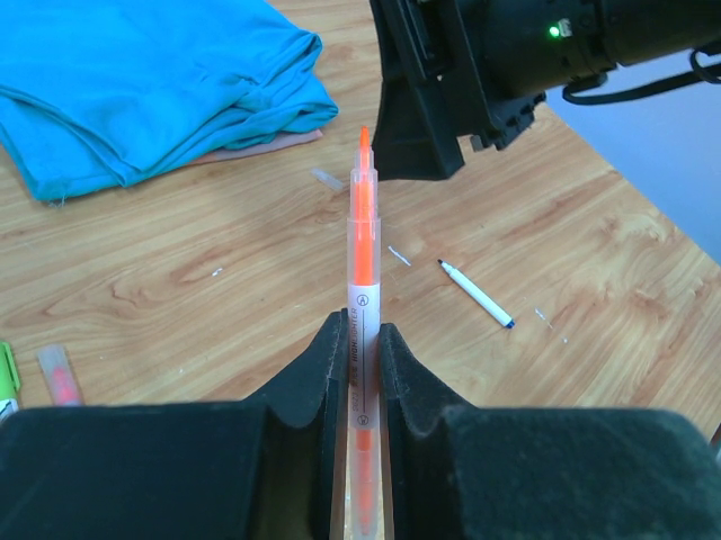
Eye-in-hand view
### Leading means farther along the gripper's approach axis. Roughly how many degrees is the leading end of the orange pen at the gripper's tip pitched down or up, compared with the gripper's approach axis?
up by 51°

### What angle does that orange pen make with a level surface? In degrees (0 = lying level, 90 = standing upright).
41°

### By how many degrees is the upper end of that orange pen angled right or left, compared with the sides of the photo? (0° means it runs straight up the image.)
0°

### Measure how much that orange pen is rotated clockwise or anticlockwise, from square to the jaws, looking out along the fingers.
anticlockwise by 2°

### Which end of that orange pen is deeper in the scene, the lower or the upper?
the lower end

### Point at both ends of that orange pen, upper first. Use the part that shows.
(363, 127) and (364, 538)

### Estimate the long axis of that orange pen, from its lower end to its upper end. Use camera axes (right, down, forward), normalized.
[0.00, -0.98, -0.18]

